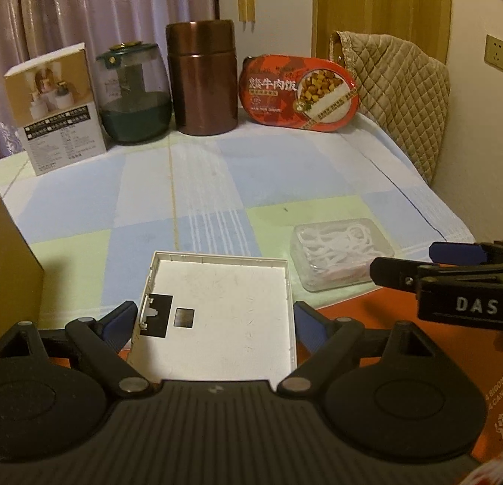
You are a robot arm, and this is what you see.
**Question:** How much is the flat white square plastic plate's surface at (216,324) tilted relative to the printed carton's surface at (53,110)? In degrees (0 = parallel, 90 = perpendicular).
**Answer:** 86 deg

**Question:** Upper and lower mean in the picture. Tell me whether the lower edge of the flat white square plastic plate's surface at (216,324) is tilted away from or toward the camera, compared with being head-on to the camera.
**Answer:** Toward

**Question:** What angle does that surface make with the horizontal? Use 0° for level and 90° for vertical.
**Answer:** 3 deg

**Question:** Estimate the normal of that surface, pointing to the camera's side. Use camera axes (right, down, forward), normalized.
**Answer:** (0.07, -0.64, -0.77)

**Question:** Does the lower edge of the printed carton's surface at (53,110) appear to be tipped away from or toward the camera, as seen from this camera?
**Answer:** Away

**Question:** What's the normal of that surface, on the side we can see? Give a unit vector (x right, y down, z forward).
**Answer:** (0.48, 0.65, -0.59)

